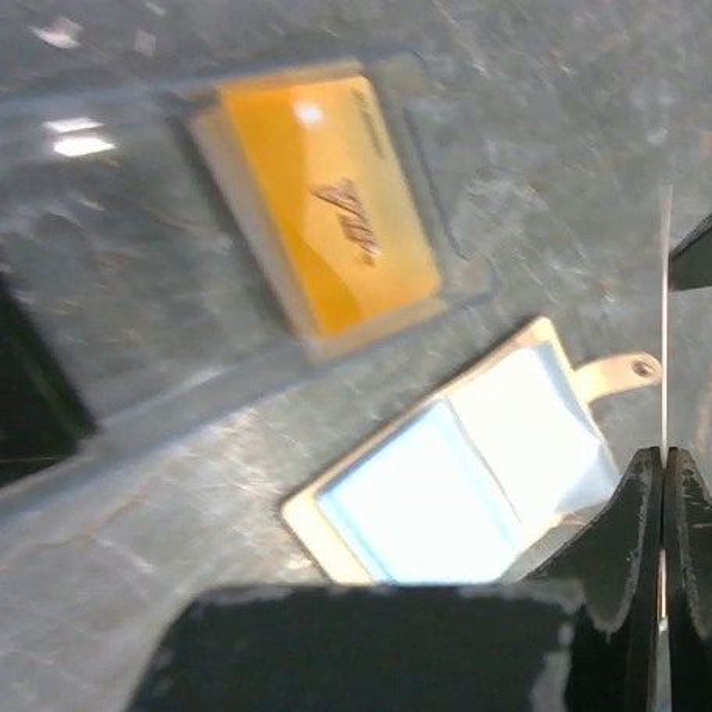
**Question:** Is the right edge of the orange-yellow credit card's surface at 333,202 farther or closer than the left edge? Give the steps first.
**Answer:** Normal (right, down, forward): x=0.45, y=0.03, z=-0.89
Result: farther

